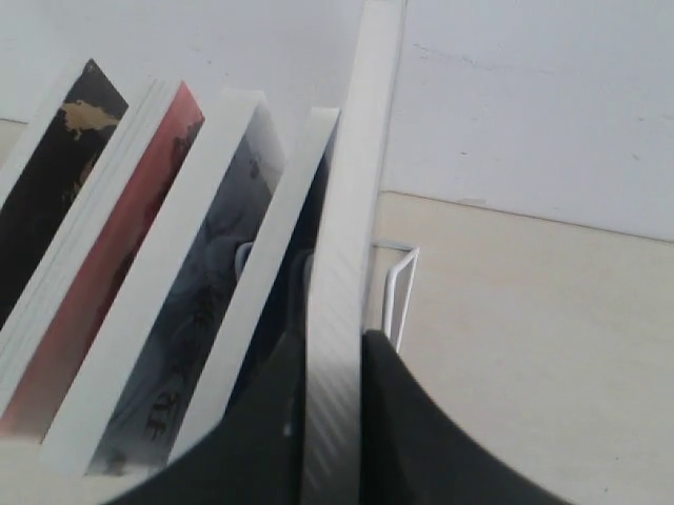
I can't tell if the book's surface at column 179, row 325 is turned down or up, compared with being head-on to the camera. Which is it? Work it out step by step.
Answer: Normal (right, down, forward): [0.94, 0.17, -0.28]
Result: Down.
